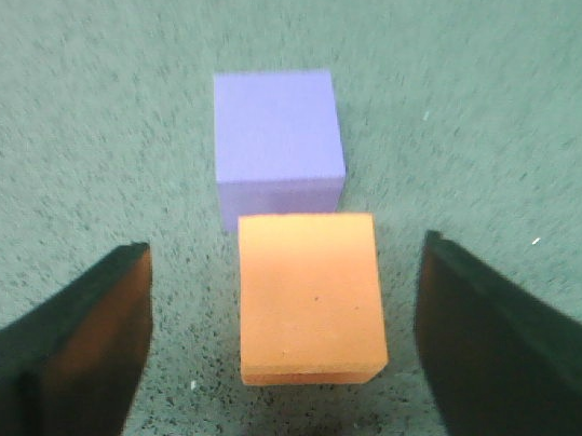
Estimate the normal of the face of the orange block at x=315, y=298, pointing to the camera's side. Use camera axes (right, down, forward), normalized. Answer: (0.04, -0.39, -0.92)
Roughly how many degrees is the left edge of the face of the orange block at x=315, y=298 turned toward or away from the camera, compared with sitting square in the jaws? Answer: Away by 1 deg
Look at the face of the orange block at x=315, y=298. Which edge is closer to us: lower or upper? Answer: Lower
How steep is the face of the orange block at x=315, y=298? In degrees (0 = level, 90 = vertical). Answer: 0 deg
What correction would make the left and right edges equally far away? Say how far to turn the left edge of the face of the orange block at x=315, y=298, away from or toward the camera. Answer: Turn it away from the camera by 5 deg
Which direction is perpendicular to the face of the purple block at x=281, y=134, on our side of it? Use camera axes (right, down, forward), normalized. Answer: (0.03, -0.36, -0.93)
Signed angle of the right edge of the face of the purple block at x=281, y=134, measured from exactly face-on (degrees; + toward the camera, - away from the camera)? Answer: -1
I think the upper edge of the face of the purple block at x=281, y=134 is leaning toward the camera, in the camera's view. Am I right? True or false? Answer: False
